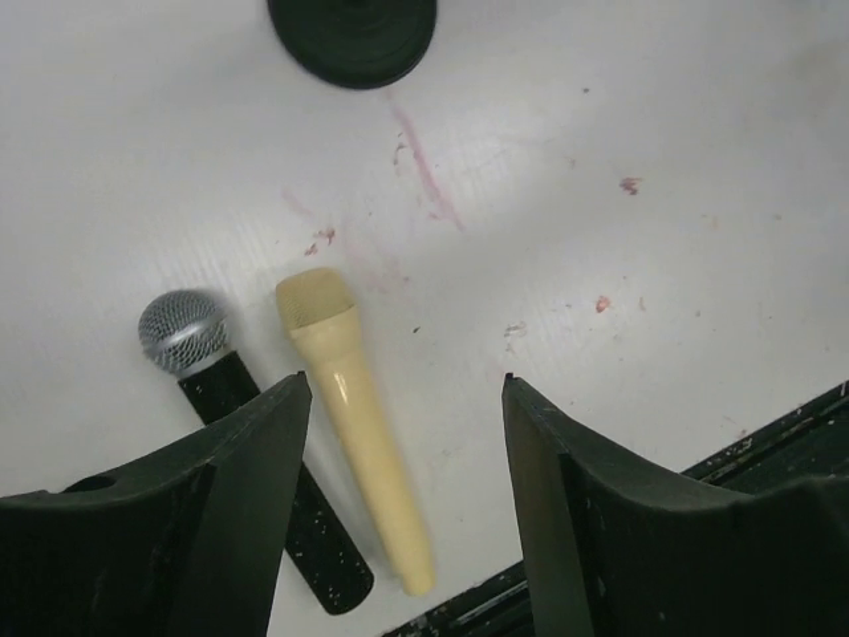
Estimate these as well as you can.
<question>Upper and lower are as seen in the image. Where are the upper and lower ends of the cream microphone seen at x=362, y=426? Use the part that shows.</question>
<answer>x=302, y=273 and x=428, y=592</answer>
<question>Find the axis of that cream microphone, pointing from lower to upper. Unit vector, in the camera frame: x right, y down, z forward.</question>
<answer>(-0.31, -0.92, -0.23)</answer>
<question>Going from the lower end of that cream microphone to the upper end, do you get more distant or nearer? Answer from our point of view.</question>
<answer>nearer</answer>
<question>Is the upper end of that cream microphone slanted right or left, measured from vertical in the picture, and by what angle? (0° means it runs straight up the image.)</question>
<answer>22 deg left</answer>
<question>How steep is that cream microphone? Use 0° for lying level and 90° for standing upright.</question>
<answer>6 deg</answer>
